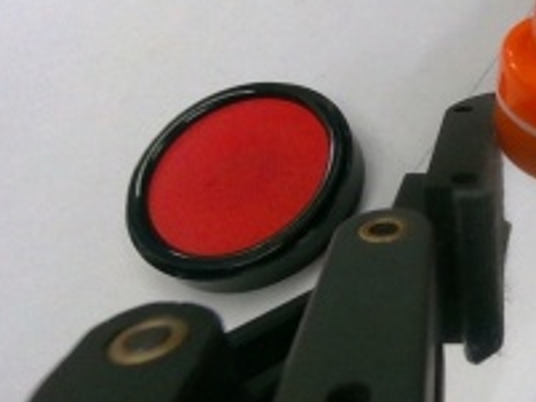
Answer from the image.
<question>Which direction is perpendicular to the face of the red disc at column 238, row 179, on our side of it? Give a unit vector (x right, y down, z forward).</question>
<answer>[-0.44, -0.49, -0.75]</answer>
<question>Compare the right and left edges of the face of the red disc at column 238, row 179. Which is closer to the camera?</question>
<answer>the right edge</answer>
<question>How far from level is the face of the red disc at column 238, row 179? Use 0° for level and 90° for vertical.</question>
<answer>0 degrees</answer>
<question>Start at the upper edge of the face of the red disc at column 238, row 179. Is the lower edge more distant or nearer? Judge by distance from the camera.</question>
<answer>nearer</answer>
